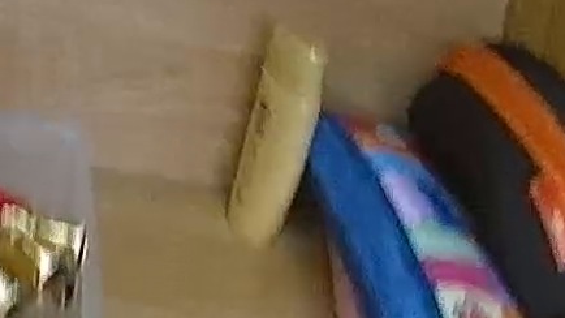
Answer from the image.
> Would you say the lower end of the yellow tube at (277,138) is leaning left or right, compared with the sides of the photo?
Left.
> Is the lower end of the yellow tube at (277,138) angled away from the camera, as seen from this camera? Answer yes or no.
Yes.
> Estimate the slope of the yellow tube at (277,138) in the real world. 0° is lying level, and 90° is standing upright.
88°.
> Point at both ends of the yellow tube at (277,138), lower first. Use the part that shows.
(248,243) and (299,31)
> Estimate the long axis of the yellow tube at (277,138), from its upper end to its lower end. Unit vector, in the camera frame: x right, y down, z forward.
x=-0.29, y=0.88, z=0.39
